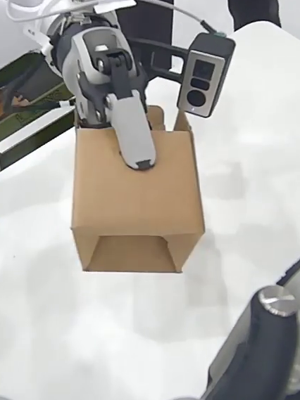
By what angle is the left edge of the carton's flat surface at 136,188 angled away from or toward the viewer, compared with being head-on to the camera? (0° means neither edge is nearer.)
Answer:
6° toward the viewer
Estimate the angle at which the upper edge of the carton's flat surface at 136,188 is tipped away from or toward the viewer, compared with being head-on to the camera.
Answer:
28° away from the viewer
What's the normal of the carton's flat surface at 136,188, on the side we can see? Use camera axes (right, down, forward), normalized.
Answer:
(0.12, -0.43, -0.89)
